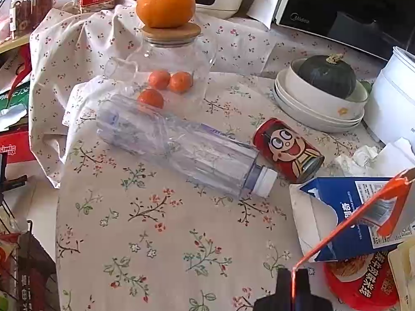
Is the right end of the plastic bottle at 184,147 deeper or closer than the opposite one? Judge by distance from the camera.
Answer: closer
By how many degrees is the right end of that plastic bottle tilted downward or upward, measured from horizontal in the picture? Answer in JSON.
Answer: {"direction": "down", "degrees": 23}
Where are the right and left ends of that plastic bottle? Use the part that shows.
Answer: 272,185 and 97,111
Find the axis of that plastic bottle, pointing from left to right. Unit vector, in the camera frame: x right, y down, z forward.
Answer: x=0.86, y=0.38, z=-0.34
